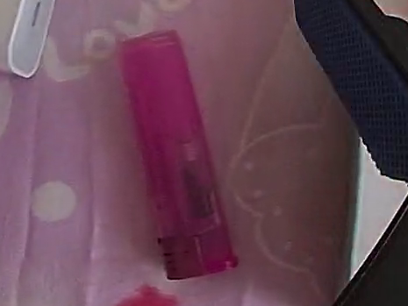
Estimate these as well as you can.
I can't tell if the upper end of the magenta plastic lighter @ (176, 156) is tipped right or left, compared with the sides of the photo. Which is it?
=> left
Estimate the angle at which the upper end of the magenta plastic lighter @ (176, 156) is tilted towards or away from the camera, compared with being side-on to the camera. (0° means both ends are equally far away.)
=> away by 6°
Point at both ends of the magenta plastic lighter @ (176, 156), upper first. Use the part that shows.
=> (146, 34) and (204, 277)
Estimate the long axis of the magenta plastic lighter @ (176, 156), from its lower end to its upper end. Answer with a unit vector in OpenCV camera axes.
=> [-0.26, -0.96, 0.09]
